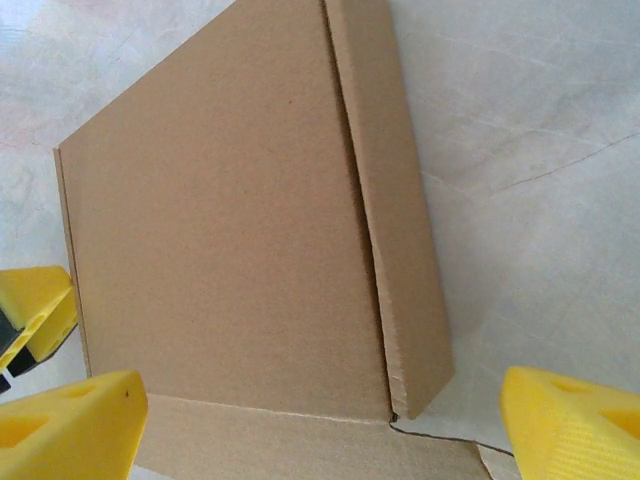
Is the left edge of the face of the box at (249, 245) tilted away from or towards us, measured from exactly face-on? Away.
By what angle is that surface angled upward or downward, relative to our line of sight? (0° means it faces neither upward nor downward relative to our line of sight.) 8° down.
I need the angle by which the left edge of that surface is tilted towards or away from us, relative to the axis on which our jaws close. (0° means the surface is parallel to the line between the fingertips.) 38° away.
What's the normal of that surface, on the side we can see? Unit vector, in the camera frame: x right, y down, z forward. (-0.61, 0.08, -0.79)
